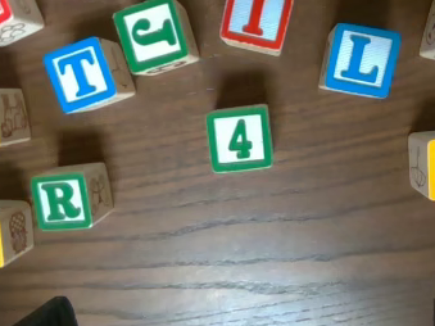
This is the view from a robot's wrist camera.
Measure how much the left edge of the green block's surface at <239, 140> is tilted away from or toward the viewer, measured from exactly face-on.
5° away
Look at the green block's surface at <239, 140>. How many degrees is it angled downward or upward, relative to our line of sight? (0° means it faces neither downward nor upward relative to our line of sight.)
7° down
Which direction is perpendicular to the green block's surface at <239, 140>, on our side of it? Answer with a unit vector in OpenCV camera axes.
[-0.13, 0.17, -0.98]
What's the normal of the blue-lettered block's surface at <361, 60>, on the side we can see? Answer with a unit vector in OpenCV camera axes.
[-0.15, 0.16, -0.98]
